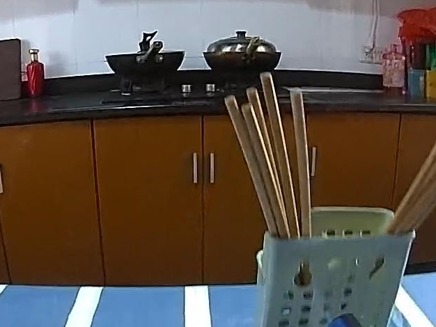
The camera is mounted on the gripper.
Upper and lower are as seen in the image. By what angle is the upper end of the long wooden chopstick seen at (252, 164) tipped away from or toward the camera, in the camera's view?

36 deg toward

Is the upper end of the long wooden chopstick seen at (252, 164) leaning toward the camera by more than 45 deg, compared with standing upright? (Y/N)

N

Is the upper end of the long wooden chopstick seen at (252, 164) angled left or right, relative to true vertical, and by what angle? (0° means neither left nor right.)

18 deg left

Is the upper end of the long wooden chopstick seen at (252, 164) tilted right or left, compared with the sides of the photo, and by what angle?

18 deg left

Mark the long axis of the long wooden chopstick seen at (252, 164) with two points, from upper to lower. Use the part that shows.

(228, 94) and (274, 235)

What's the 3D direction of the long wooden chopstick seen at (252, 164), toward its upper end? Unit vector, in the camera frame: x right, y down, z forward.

[-0.30, -0.78, -0.55]

